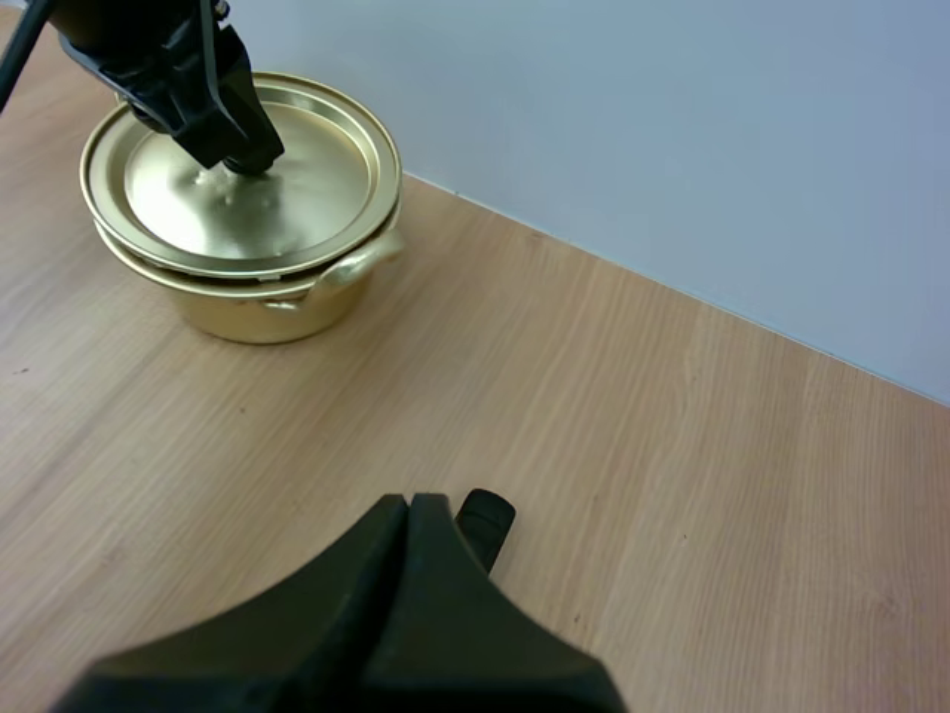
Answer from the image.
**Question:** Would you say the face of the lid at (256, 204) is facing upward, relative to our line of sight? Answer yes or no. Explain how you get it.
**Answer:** Normal (right, down, forward): x=0.12, y=-0.56, z=-0.82
Result: yes

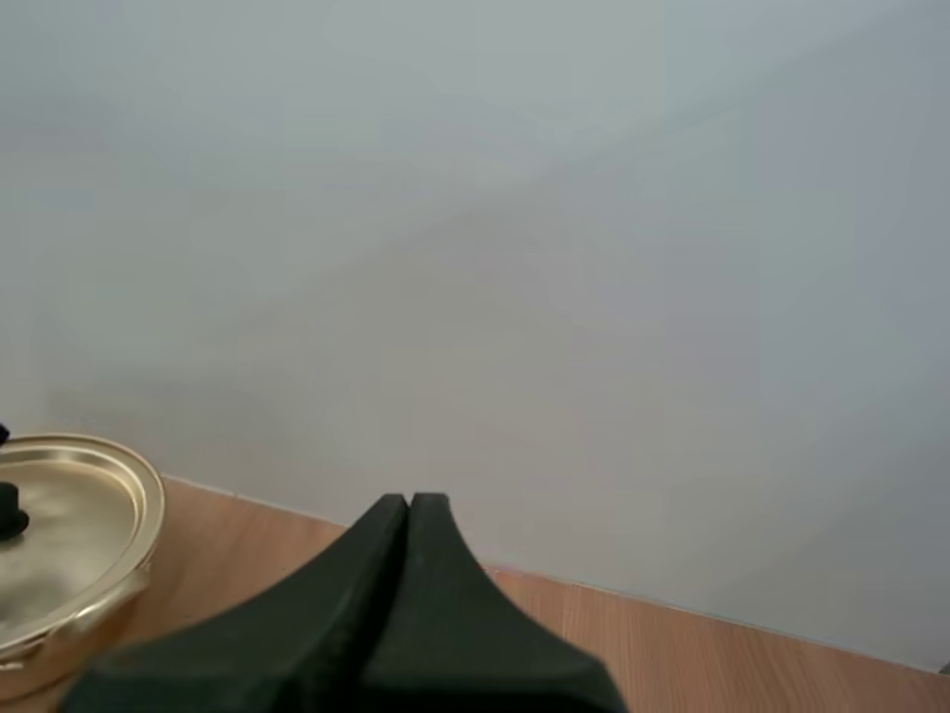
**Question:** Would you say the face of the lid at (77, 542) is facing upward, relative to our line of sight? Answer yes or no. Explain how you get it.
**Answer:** Normal (right, down, forward): x=0.24, y=-0.84, z=-0.48
Result: yes

